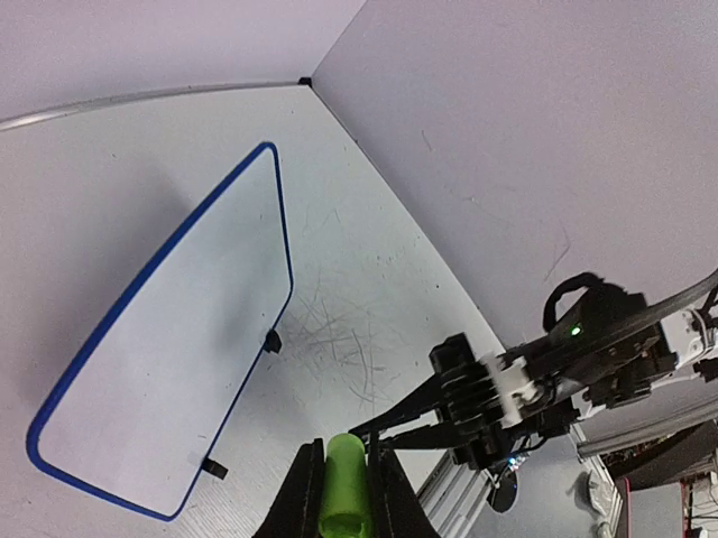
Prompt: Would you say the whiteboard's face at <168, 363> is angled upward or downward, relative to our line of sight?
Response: Down.

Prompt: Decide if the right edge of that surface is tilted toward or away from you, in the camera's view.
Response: Away.

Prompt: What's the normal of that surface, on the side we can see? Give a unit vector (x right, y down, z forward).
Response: (0.96, 0.24, -0.17)

